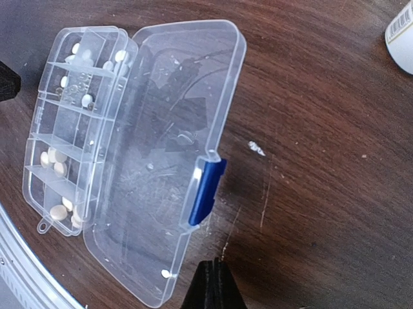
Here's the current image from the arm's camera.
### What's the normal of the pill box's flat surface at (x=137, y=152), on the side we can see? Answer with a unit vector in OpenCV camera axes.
(-0.20, 0.04, -0.98)

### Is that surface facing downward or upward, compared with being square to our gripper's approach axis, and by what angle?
upward by 22°

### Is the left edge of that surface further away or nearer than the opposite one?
further away

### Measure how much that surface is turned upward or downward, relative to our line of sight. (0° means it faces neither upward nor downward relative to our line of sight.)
downward by 2°

